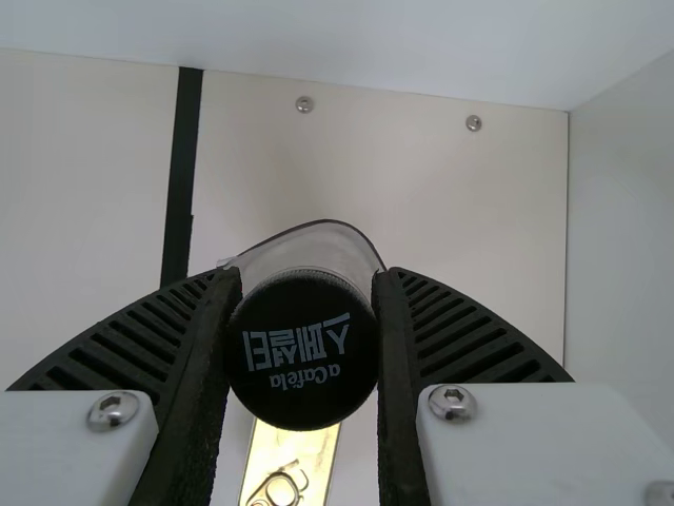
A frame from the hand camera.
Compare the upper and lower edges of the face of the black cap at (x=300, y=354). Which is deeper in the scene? the lower edge
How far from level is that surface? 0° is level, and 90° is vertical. 12 degrees
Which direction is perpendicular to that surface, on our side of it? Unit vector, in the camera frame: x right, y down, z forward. (0.02, 0.11, -0.99)
